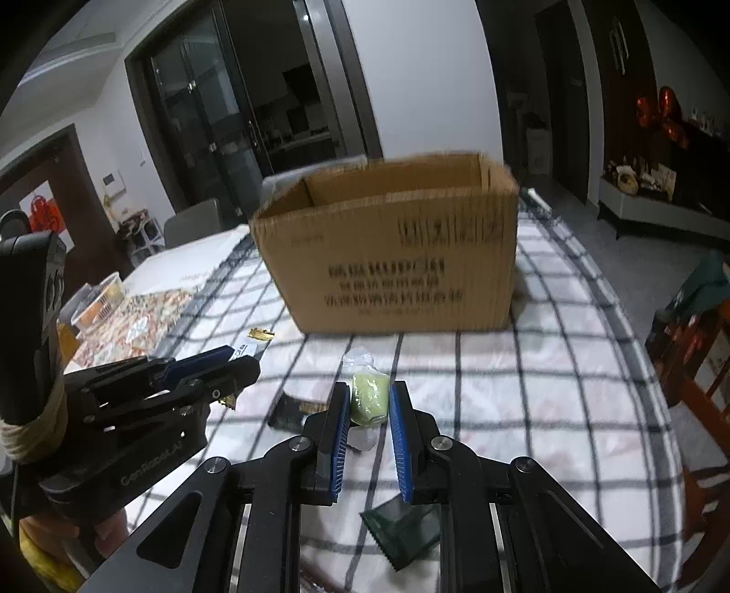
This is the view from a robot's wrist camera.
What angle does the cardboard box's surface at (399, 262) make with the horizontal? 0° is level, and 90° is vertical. 88 deg
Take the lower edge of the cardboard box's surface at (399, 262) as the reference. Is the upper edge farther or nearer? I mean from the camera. nearer
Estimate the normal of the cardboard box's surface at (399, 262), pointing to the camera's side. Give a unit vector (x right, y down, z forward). (-0.19, 0.67, -0.72)
